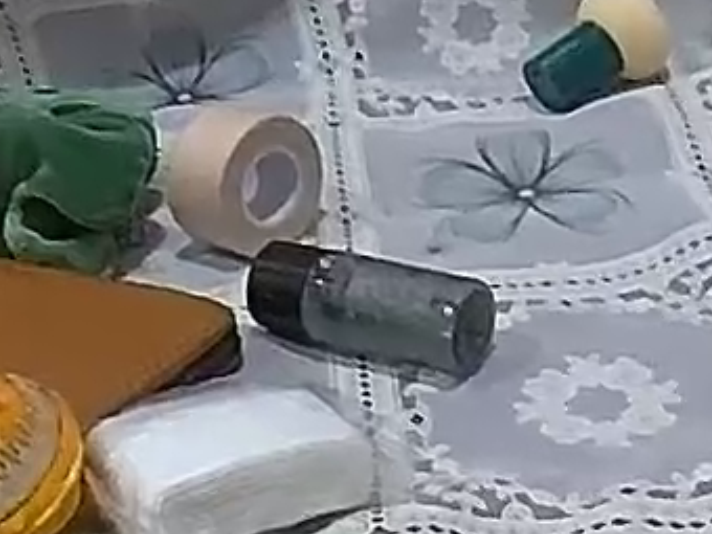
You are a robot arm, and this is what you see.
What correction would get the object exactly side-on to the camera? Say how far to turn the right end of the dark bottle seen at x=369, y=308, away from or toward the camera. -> Turn it away from the camera by 26 deg.
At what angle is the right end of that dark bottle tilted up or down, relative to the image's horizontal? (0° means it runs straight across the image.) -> Down by 14 deg.
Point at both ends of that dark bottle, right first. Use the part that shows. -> x=492, y=340 and x=245, y=278
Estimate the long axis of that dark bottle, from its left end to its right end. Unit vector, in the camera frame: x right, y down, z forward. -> x=0.87, y=0.20, z=-0.45
